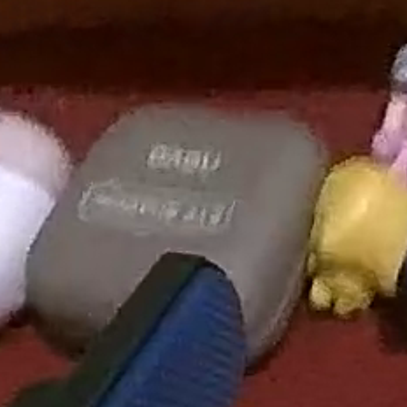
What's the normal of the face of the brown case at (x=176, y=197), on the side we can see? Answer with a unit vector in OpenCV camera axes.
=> x=-0.34, y=-0.66, z=-0.67
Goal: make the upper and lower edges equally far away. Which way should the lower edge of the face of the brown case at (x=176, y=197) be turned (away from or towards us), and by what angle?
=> turn it 45° away from us
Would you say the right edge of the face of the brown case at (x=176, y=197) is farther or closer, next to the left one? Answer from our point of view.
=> closer
